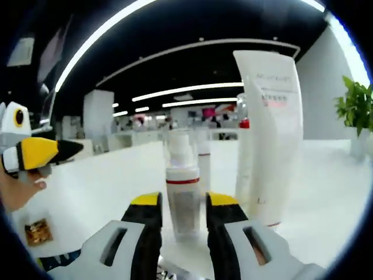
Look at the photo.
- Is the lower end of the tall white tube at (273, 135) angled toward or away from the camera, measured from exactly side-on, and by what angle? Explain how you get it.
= Ends: lower (260, 224); upper (255, 46)
Axis, upper to lower (right, down, forward): x=0.07, y=1.00, z=0.07
Result: away from the camera by 5°
